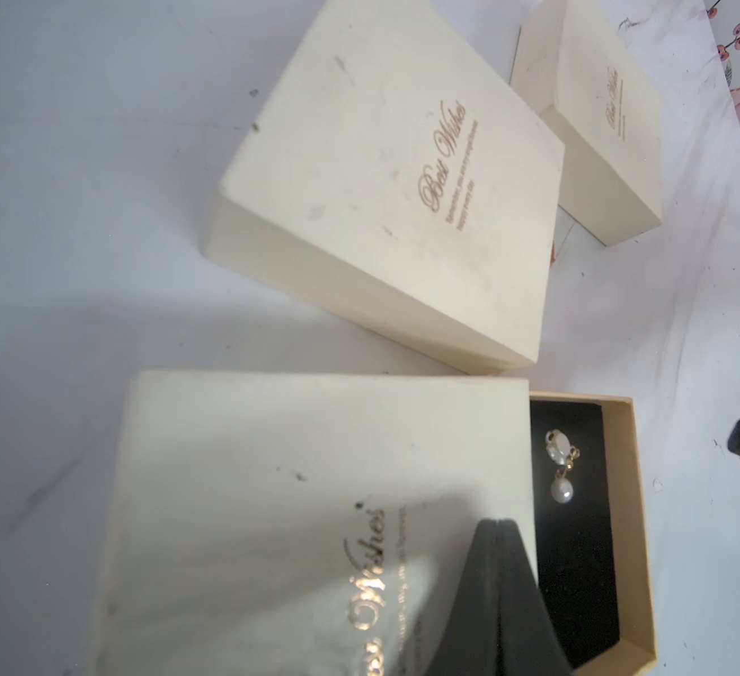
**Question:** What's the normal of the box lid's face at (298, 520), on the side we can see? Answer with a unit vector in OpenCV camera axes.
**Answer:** (0.34, -0.16, -0.93)

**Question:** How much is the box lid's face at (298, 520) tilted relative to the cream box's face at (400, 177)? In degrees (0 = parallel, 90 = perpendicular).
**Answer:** 3°.

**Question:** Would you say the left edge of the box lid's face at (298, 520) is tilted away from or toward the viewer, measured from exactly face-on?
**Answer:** Toward.

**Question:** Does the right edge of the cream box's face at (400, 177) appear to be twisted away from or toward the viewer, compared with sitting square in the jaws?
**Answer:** Away.

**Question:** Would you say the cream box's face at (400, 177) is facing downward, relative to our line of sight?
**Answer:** No.

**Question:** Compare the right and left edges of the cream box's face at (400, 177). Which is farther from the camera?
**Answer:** Right.

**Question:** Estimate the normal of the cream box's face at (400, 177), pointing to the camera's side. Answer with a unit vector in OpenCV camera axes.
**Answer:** (0.37, -0.18, -0.91)

